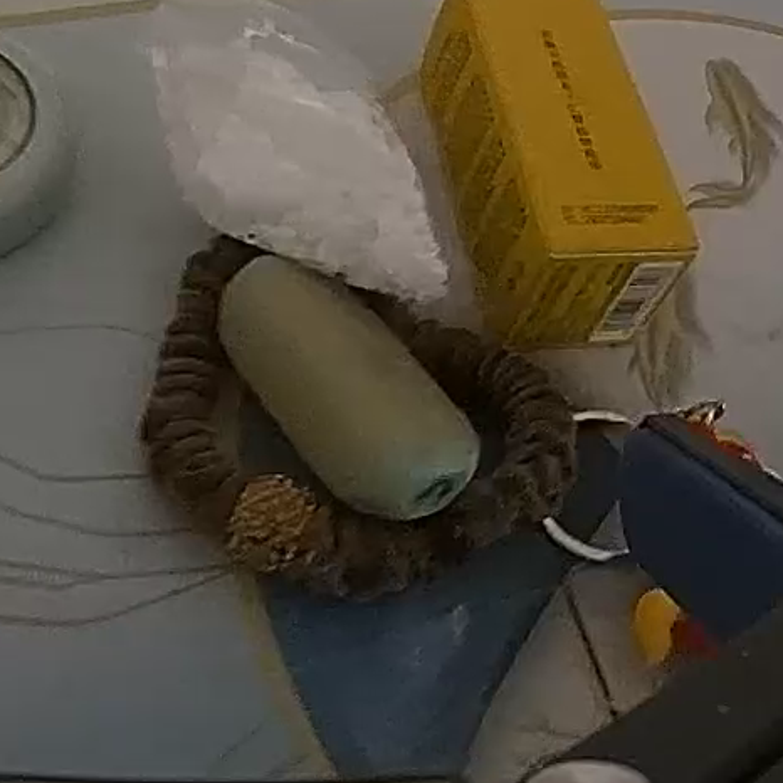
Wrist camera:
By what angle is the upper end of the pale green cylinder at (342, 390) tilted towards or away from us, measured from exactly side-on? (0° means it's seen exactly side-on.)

22° away from us

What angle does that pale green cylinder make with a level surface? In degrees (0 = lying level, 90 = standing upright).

6°

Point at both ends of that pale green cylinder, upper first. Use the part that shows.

(236, 270) and (450, 509)

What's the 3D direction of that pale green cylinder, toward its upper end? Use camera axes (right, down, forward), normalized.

[-0.63, -0.69, 0.35]

